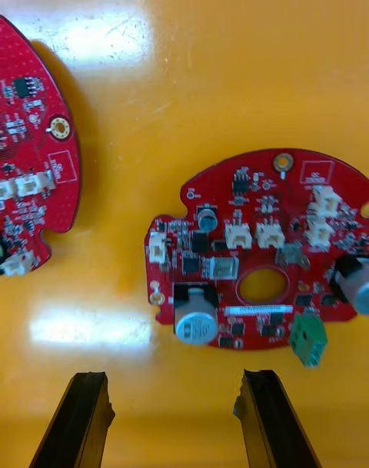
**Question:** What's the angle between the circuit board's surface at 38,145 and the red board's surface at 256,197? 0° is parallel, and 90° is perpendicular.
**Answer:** 11 deg.

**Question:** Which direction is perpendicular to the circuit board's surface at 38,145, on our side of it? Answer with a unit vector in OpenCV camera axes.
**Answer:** (-0.05, 0.34, -0.94)

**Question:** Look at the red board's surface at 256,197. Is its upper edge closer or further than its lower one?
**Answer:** Closer.

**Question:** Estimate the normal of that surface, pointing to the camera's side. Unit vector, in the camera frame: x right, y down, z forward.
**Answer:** (0.04, 0.48, -0.87)

